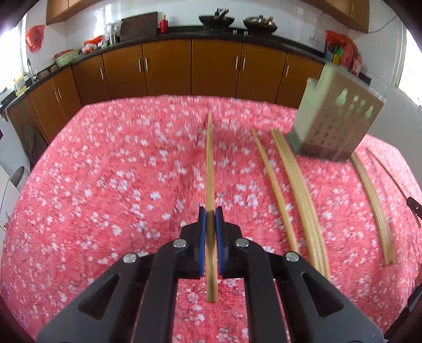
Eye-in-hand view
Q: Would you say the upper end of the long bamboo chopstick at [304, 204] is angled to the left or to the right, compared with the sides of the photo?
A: to the left
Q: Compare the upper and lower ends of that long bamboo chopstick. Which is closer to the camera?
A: the lower end
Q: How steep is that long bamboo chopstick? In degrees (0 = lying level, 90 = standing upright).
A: 0°
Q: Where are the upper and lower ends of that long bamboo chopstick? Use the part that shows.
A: [274, 129] and [321, 282]
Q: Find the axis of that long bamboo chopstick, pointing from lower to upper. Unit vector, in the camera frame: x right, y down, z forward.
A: (0.00, -0.76, 0.66)
